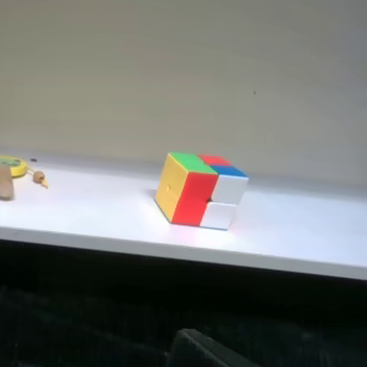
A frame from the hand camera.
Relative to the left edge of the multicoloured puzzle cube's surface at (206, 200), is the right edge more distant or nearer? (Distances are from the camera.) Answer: More distant
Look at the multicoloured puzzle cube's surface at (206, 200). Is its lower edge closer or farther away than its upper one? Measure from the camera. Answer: Farther away
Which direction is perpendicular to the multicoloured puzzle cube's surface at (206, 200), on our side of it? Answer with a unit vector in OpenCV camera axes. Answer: x=0.31, y=0.40, z=-0.86
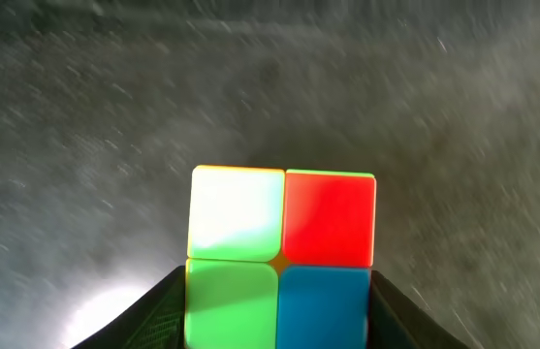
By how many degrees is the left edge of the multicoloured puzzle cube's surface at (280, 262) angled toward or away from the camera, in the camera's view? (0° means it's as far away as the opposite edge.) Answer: Away by 1°
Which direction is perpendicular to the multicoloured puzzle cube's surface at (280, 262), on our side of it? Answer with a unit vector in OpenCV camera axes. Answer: x=-0.05, y=-0.09, z=-0.99
